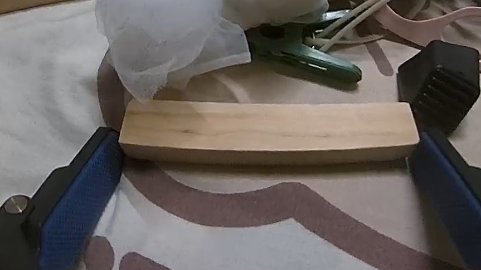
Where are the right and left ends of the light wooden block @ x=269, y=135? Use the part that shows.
x=418, y=129 and x=120, y=127
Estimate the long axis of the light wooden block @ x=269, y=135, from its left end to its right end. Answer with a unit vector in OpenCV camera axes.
[1.00, 0.02, -0.03]
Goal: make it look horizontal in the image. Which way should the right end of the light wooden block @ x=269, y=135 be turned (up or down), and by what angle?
0 degrees
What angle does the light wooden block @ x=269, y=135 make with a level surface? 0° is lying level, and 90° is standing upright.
3 degrees
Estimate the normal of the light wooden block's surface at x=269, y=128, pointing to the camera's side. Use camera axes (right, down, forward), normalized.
[-0.02, -0.45, -0.89]
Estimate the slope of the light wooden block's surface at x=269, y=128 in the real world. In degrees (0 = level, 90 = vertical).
3 degrees
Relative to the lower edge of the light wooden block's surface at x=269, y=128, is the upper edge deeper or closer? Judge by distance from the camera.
deeper
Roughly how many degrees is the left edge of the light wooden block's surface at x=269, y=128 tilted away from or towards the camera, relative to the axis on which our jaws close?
towards the camera by 2 degrees
